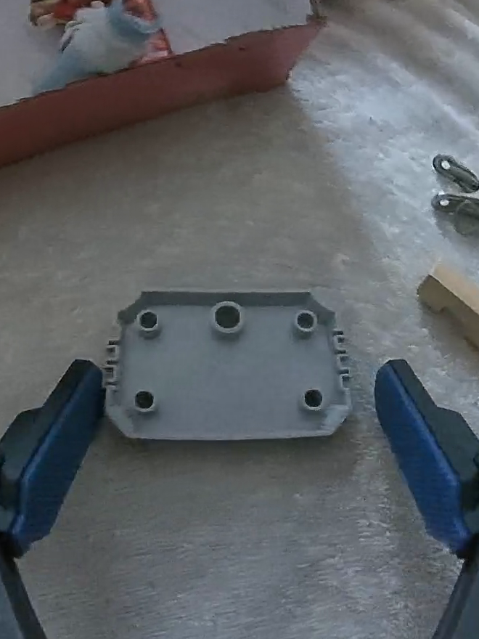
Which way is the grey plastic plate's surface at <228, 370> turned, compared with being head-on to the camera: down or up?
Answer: up
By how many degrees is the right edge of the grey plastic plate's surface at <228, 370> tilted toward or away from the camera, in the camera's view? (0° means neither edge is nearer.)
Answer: away from the camera by 3 degrees
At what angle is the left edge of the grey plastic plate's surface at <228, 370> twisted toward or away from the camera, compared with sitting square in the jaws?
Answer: toward the camera by 3 degrees
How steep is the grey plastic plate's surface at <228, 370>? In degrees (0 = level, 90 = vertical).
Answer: 2 degrees
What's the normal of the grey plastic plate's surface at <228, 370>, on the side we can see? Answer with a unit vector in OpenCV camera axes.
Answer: [0.08, -0.37, -0.93]
